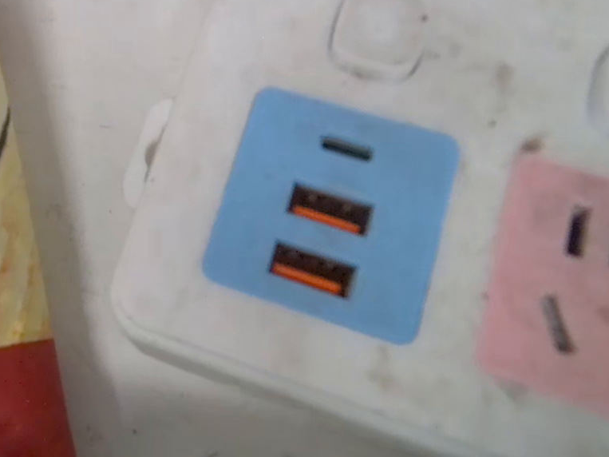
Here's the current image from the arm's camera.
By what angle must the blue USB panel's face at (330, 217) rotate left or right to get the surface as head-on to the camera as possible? turn it left by 11°
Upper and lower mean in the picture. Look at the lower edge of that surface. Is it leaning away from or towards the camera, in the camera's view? towards
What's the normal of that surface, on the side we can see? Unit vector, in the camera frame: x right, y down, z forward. (0.14, -0.32, -0.94)
